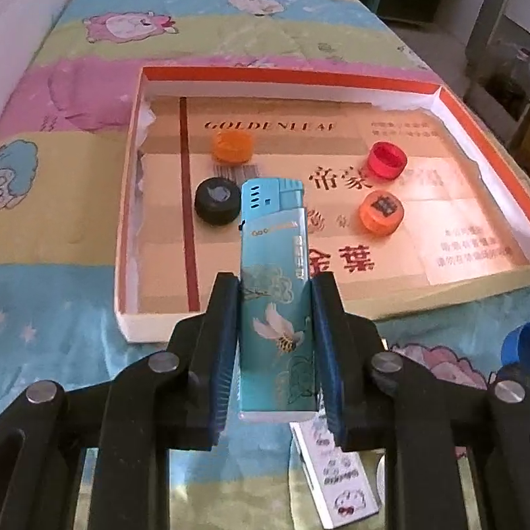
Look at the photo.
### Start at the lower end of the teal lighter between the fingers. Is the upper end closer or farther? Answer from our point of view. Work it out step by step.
Ends: upper (275, 177); lower (278, 422)
Axis, lower to upper (right, down, forward): [0.00, -0.92, 0.40]
Result: Farther.

